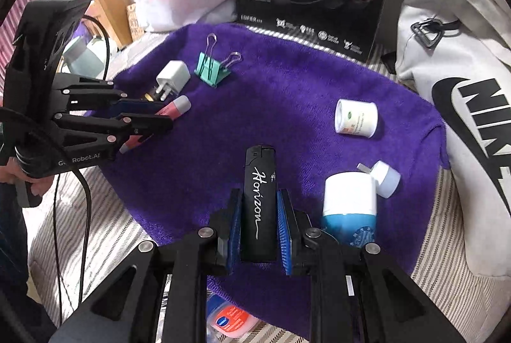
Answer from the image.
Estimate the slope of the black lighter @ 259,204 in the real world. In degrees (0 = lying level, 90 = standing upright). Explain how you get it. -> Ends: lower 258,262; upper 260,145
Axis, upper to lower (right, down, forward): [-0.03, 0.92, -0.40]
Up: [-0.13, -0.34, -0.93]
Result: 3 degrees
